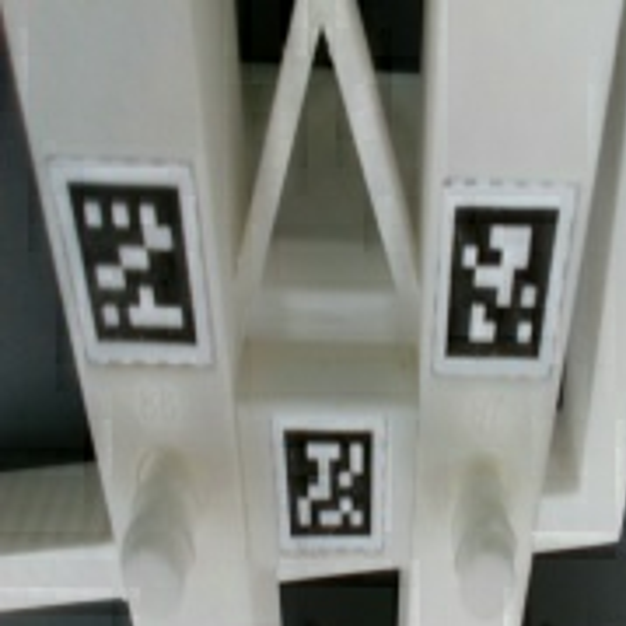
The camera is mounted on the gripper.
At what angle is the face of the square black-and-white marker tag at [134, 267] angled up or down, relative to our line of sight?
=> 34 deg down
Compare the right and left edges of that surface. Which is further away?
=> left
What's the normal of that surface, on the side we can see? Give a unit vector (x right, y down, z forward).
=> [-0.08, 0.56, -0.82]
